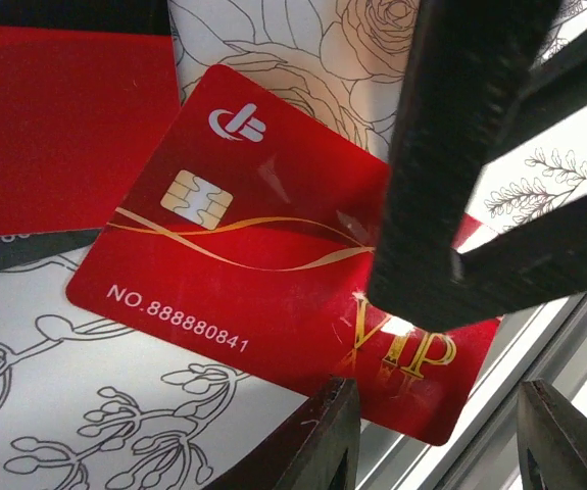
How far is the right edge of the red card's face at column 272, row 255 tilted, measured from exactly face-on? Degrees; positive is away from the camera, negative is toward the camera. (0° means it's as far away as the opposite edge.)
3
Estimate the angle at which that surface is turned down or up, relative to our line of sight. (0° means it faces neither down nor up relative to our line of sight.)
Up by 1°
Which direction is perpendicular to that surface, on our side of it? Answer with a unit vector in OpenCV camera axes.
[0.09, -0.04, -0.99]
